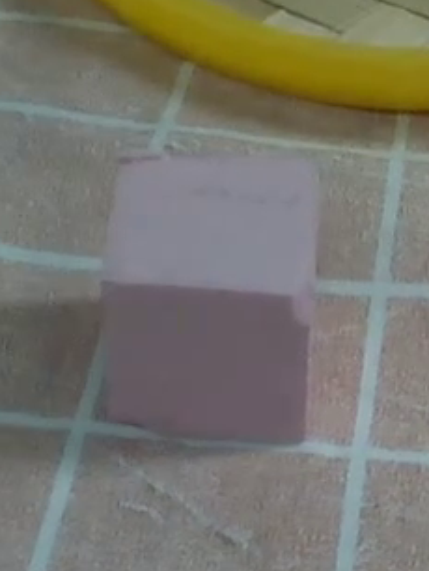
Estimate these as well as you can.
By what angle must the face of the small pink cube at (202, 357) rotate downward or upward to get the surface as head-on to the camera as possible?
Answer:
turn it 45 deg upward
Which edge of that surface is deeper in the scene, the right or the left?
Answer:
the left edge
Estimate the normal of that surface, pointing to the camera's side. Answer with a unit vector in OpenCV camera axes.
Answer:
[-0.15, 0.66, -0.73]
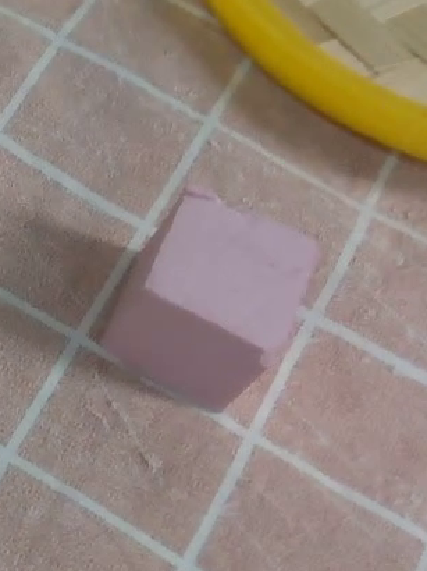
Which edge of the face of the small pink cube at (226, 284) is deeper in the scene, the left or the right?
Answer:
the right edge
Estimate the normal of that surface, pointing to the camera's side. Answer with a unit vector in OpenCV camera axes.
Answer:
[0.36, -0.48, -0.80]
